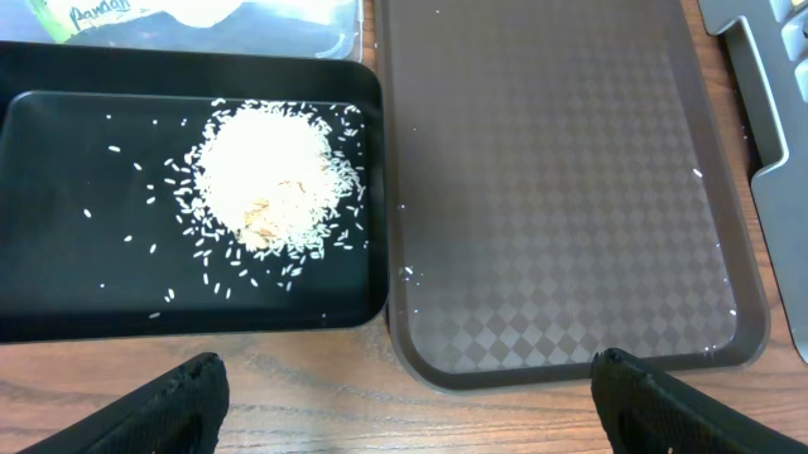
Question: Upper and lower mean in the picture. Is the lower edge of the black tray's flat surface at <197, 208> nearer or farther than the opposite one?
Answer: Nearer

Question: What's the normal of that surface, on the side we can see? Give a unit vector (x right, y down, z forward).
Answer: [0.15, -0.26, -0.95]

